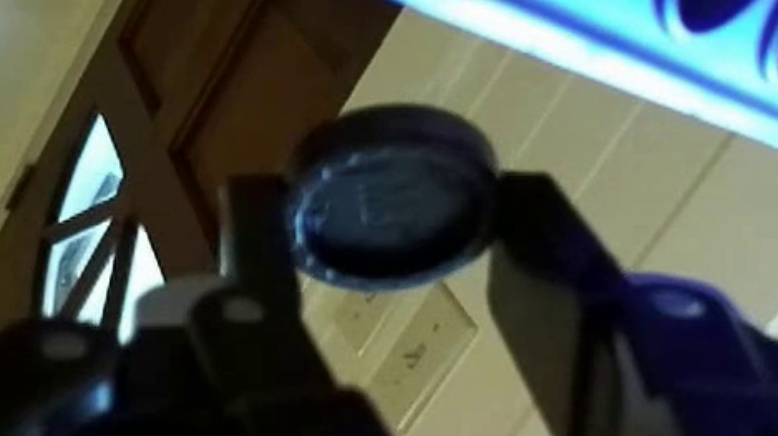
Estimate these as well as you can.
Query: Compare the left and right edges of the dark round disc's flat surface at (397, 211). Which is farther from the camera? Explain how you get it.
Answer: Normal (right, down, forward): x=0.23, y=0.67, z=-0.70
Result: right
